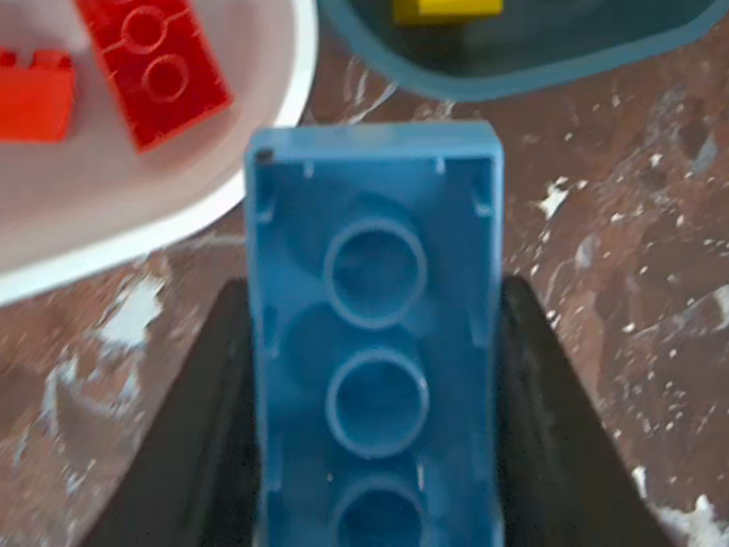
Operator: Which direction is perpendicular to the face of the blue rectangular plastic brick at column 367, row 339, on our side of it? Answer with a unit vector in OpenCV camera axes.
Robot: x=0.05, y=0.29, z=-0.96
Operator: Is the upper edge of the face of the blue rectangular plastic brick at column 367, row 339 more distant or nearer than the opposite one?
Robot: nearer
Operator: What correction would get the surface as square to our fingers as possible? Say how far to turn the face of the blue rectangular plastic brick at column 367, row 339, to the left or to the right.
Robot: turn it 4 degrees left
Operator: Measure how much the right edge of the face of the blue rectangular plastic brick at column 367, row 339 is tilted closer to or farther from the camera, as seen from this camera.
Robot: 4 degrees farther
